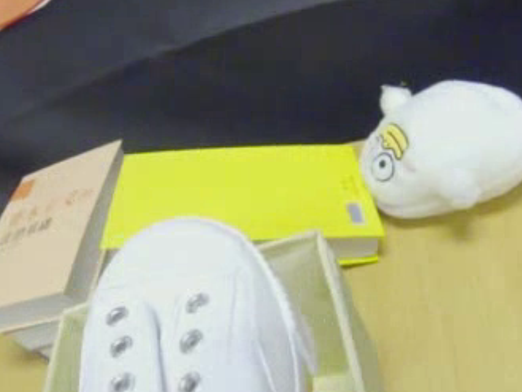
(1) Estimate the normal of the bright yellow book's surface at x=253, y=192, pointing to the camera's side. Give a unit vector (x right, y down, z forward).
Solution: (-0.03, -0.75, -0.66)
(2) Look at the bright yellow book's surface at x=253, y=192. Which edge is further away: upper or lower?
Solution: The upper edge.
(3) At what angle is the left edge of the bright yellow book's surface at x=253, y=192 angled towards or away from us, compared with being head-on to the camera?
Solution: Away from us by 4 deg.
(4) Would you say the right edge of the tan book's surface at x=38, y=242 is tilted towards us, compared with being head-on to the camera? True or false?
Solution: True.
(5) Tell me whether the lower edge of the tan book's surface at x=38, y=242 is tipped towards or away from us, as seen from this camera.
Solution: Towards us.
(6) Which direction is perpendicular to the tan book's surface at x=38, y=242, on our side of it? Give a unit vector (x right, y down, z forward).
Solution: (-0.31, -0.73, -0.60)
